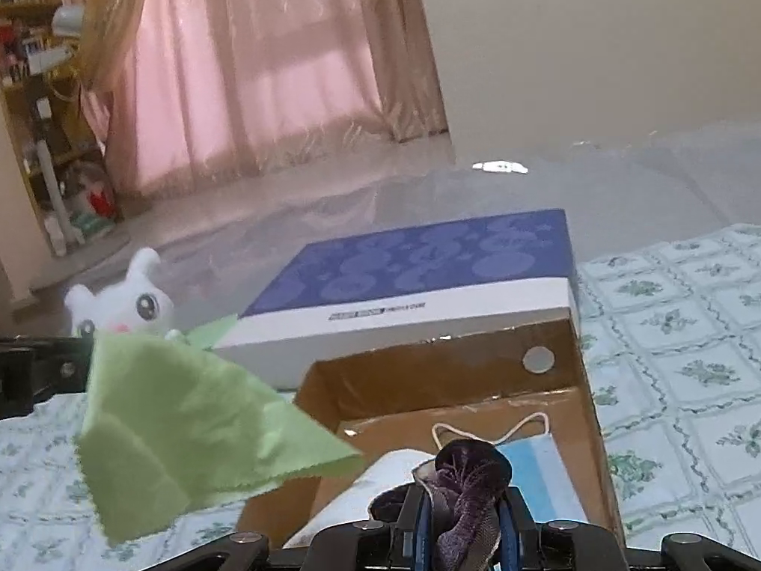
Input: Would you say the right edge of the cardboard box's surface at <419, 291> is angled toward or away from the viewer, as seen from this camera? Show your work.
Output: Normal (right, down, forward): [-0.26, -0.89, -0.37]
Result: Toward the viewer.
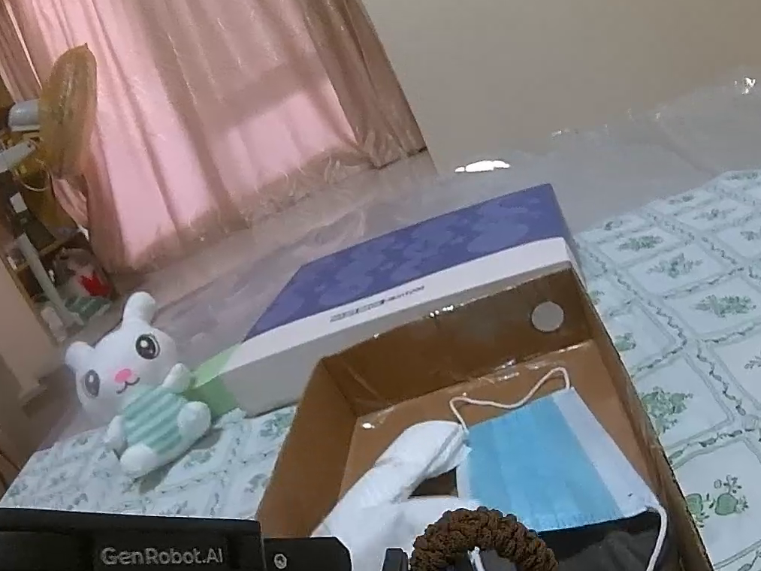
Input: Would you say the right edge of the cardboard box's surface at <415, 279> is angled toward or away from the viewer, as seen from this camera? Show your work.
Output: Normal (right, down, forward): [-0.41, -0.86, -0.31]
Result: Toward the viewer.
